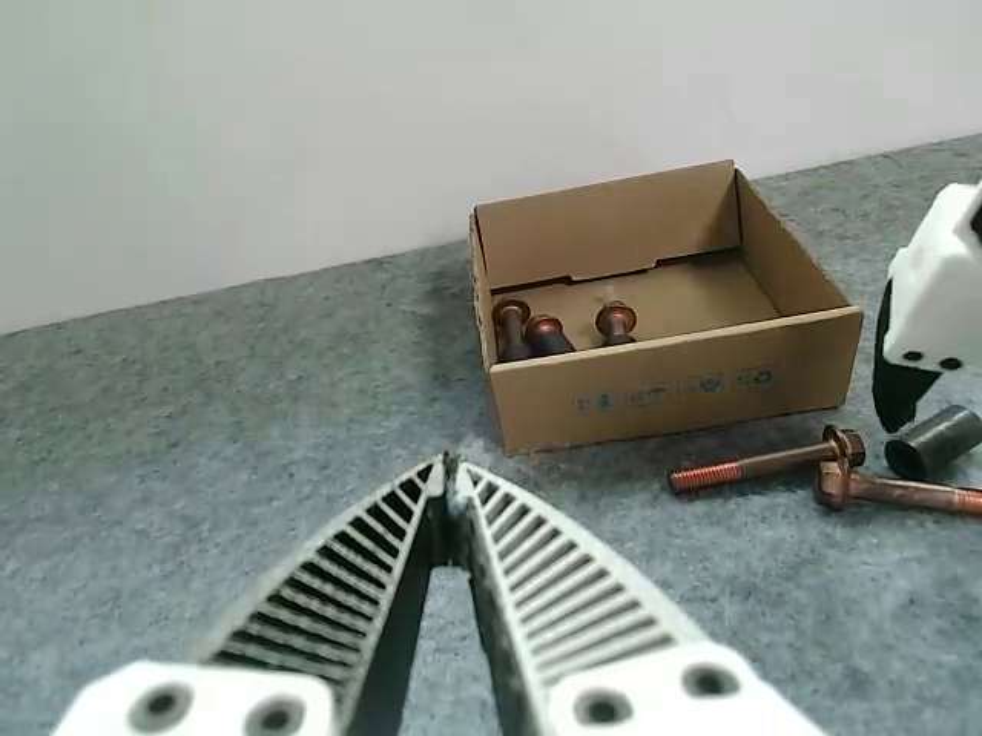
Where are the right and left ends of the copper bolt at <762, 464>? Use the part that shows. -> <862, 440> and <670, 486>
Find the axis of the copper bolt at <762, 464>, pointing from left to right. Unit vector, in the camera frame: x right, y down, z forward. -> [0.97, -0.25, -0.07]
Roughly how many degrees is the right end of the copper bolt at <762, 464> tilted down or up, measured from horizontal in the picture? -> 13 degrees up
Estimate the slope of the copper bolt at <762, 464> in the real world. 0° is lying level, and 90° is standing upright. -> 5 degrees
